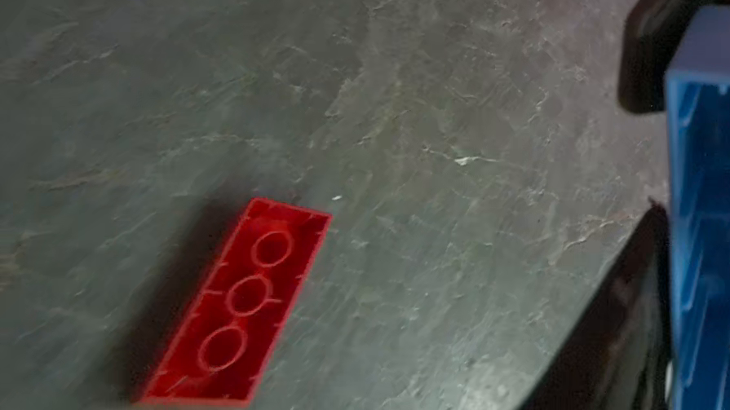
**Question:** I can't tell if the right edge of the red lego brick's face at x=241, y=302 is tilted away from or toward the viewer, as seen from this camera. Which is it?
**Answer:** away

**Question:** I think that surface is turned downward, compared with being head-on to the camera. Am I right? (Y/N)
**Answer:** N

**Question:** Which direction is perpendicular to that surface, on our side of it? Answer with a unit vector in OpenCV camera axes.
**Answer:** (0.24, -0.24, -0.94)

